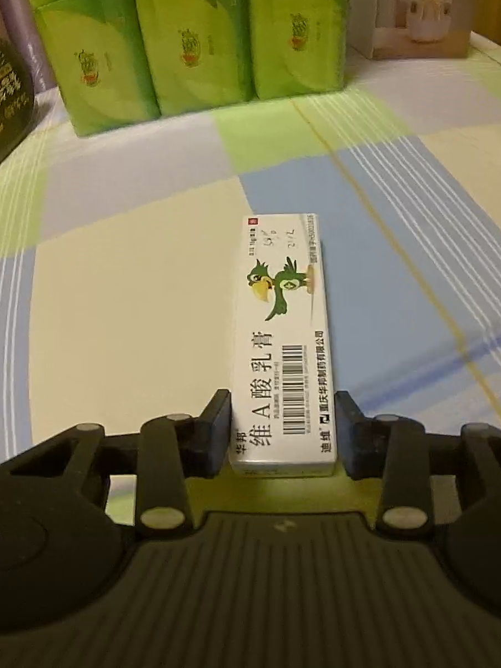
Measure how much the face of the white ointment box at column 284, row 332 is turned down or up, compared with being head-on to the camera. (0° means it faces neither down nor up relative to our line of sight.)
up by 28°
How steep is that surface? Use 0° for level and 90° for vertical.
3°
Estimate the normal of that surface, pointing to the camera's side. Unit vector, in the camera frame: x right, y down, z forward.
x=-0.06, y=-0.46, z=-0.89
